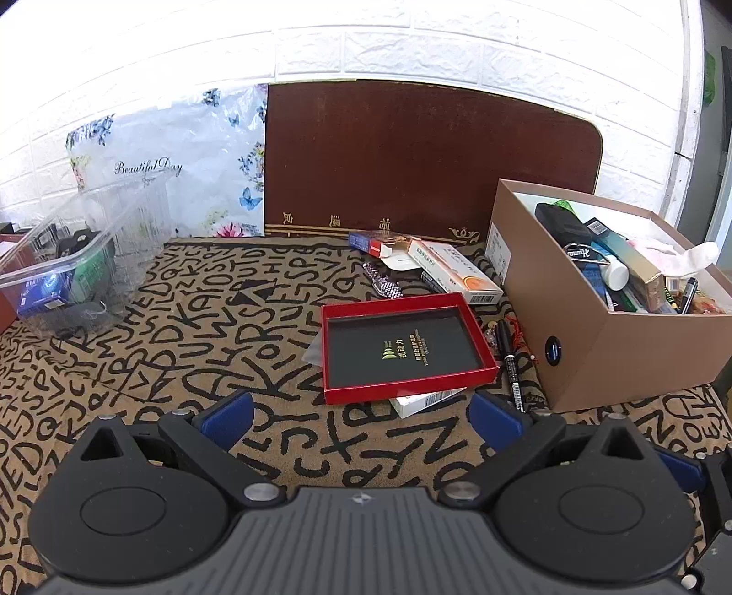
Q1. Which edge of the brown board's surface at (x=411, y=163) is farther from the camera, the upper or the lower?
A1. the lower edge

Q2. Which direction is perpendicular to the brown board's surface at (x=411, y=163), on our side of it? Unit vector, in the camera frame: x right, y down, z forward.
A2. [-0.13, 0.55, -0.83]

